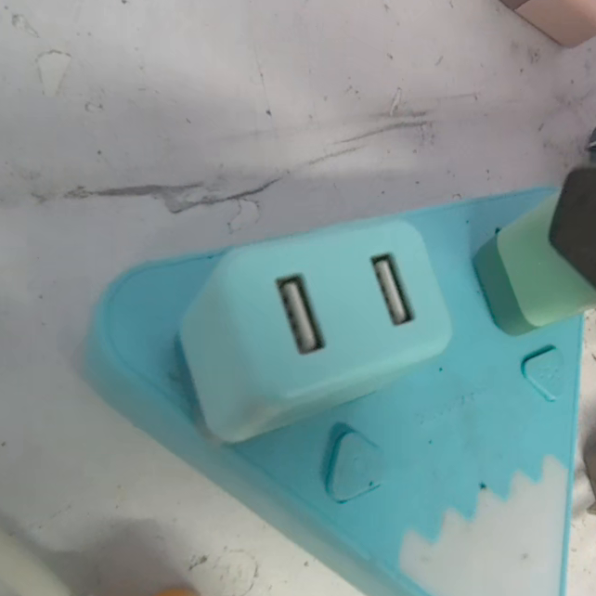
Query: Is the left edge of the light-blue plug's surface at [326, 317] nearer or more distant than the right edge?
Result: Nearer.
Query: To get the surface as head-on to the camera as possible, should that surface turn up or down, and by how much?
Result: Turn it down by 13 degrees.
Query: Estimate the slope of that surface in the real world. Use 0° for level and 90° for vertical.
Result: 8 degrees.
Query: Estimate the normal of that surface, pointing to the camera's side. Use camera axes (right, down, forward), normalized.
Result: x=0.29, y=-0.25, z=-0.93
